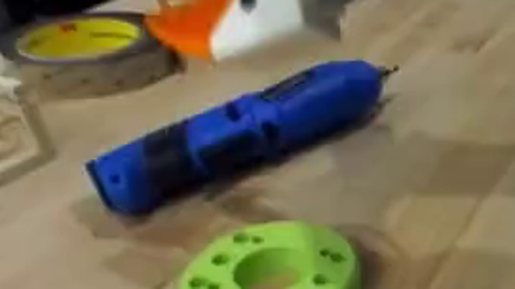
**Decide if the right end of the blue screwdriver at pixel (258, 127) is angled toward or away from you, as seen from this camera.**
away

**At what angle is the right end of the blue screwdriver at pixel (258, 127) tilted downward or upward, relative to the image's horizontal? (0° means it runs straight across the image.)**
22 deg up

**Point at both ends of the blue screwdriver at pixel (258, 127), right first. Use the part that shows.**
(397, 72) and (97, 192)

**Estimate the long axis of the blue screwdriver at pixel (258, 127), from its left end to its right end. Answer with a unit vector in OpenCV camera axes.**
x=0.86, y=-0.41, z=0.32

